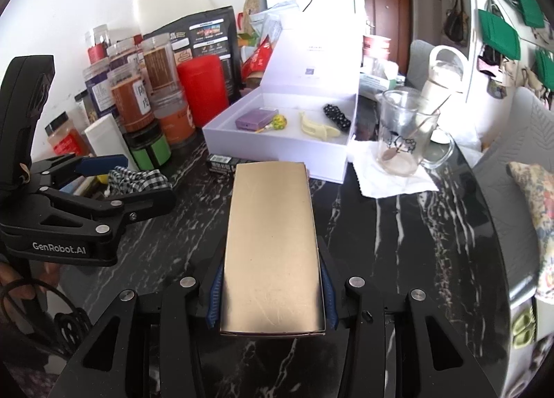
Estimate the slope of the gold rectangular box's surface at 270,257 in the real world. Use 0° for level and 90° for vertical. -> 7°
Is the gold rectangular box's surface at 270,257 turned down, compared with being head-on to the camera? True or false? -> False
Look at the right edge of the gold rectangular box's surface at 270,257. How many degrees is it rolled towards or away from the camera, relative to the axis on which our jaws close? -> 2° towards
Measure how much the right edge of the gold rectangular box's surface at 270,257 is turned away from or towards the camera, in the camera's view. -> 2° towards
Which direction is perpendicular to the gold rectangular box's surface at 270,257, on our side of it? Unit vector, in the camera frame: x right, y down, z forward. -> x=-0.01, y=-0.59, z=-0.81
